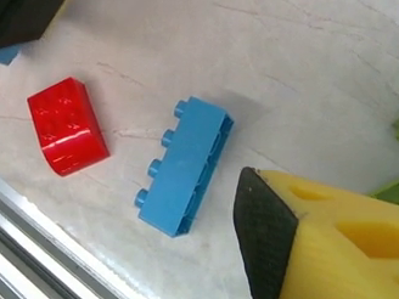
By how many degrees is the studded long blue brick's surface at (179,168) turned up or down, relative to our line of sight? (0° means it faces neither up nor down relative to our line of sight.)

Up by 3 degrees.

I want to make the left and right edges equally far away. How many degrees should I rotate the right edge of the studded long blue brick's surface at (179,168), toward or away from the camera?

Turn it away from the camera by 12 degrees.

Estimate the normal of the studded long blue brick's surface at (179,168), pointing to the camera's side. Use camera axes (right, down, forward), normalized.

(-0.16, -0.09, -0.98)

